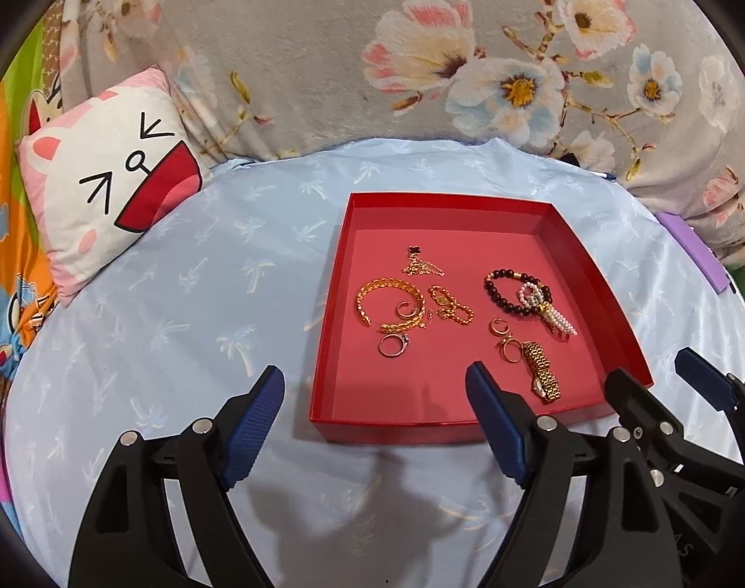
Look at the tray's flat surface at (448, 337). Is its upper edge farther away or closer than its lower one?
Farther away.
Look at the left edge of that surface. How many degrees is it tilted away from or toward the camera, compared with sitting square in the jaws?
Away by 2°.
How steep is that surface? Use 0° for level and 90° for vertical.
1°.
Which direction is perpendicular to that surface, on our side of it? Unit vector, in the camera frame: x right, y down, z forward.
(-0.03, -0.67, -0.74)
